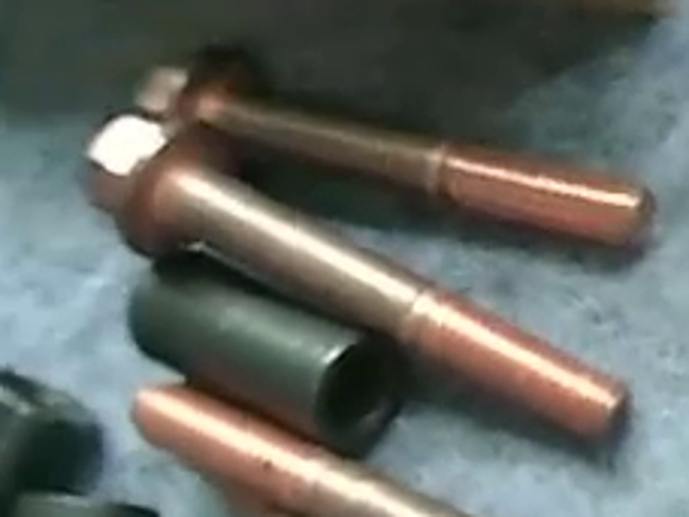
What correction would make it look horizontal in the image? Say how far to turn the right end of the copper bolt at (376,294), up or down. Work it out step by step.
Ends: right (624,420); left (88,147)
Result: Turn it up by 27°
